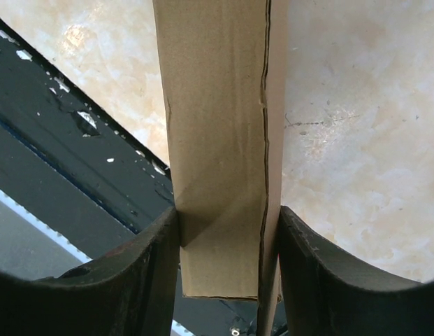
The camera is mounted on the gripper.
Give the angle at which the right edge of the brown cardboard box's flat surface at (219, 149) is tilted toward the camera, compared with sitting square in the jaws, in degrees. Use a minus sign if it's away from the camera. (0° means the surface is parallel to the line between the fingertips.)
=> 8
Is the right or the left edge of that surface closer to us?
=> the right edge
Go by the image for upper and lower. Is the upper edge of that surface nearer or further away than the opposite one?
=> nearer
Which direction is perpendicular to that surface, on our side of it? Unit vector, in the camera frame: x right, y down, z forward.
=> [-0.19, 0.35, -0.92]
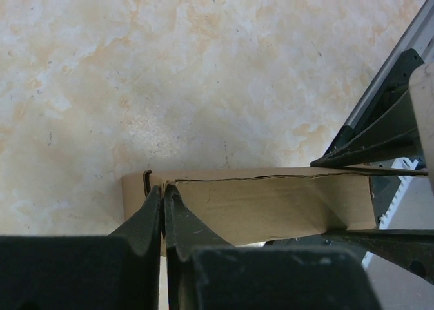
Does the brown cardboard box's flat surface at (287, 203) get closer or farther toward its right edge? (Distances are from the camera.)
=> farther
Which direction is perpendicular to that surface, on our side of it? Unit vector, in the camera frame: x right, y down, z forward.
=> [0.45, -0.09, -0.89]
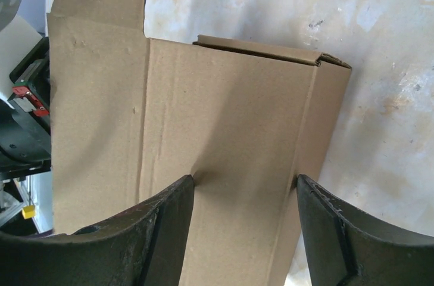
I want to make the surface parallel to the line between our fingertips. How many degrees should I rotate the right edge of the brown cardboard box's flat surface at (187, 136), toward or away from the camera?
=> turn it 17° away from the camera
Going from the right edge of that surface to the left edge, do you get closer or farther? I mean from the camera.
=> farther
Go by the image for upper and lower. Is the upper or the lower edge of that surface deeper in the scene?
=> the lower edge
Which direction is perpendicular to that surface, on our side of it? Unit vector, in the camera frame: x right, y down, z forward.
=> [-0.42, 0.23, -0.88]
